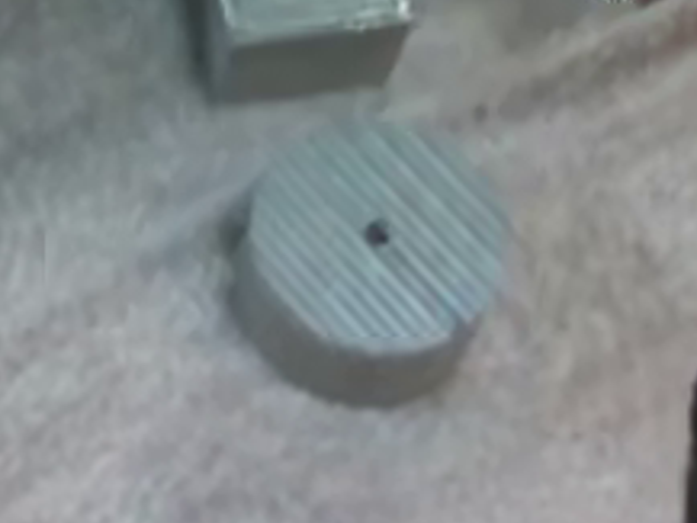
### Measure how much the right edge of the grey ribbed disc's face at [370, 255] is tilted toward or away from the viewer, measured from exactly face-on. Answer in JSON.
{"direction": "away", "degrees": 11}

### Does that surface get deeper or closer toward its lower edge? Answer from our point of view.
closer

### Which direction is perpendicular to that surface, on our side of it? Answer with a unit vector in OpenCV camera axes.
[0.16, -0.41, -0.90]

